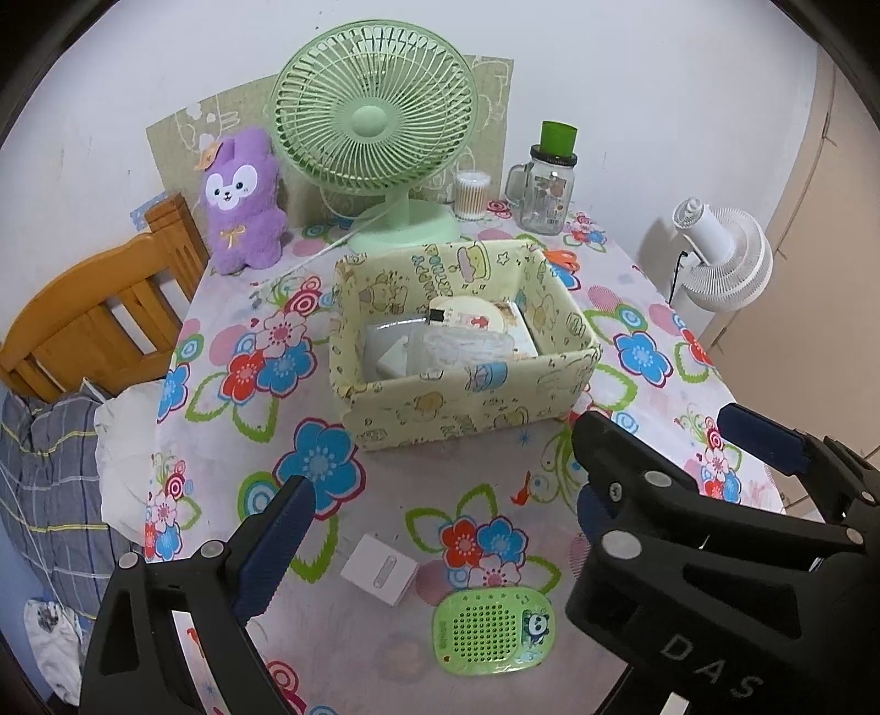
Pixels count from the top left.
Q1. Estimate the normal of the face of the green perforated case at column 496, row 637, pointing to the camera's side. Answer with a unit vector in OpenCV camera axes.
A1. x=-0.01, y=-0.62, z=-0.78

